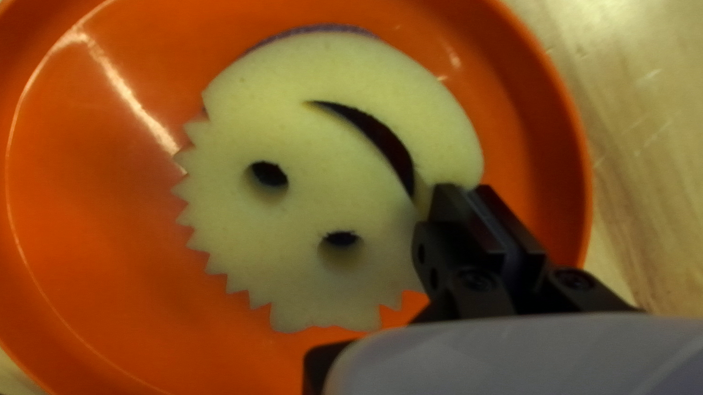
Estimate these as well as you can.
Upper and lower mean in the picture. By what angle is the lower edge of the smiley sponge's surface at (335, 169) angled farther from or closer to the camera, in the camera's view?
Farther from the camera by 25 deg.
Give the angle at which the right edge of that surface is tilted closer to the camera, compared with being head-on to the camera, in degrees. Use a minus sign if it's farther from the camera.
2
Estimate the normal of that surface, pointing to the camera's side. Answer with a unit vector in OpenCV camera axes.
(-0.01, 0.47, -0.88)
